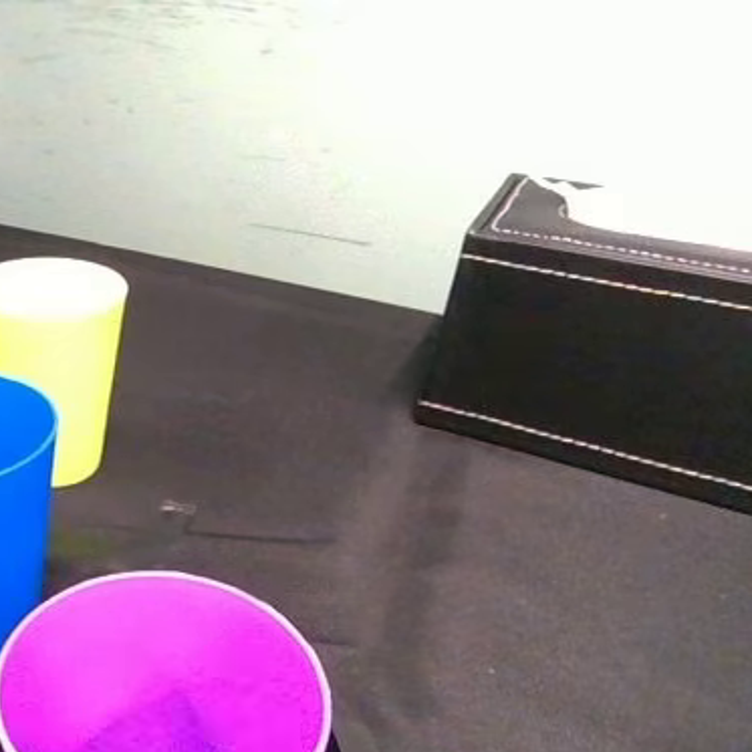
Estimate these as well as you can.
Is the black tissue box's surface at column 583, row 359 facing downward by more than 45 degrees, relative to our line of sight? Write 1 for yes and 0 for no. 0
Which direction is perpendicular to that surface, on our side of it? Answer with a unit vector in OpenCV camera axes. x=-0.27, y=0.39, z=-0.88
